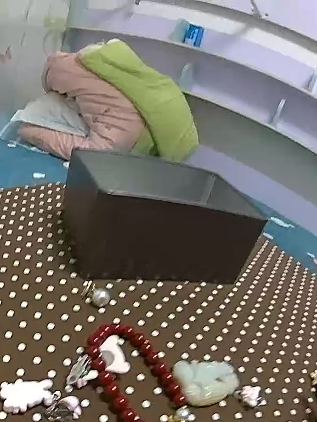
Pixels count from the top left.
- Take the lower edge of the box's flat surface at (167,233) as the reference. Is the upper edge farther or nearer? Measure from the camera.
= Nearer.
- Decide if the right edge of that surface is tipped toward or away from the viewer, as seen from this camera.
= Away from the viewer.
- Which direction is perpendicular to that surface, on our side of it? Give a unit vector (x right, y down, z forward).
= (0.37, 0.48, -0.79)
